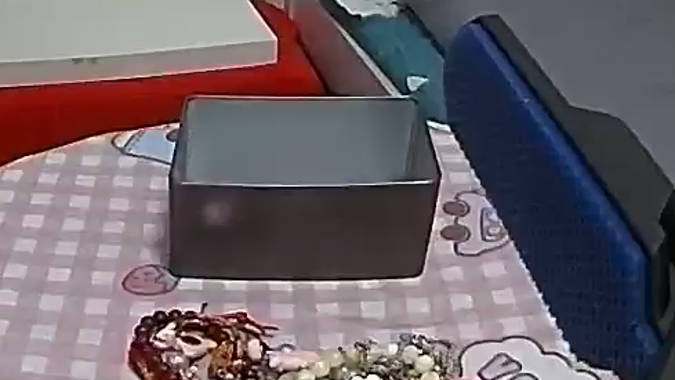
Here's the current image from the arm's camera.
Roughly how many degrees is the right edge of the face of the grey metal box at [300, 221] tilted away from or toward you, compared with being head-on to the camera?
away by 2 deg

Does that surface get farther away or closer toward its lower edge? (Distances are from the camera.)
farther away

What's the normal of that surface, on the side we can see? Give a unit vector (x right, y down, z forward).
x=0.07, y=0.59, z=-0.80

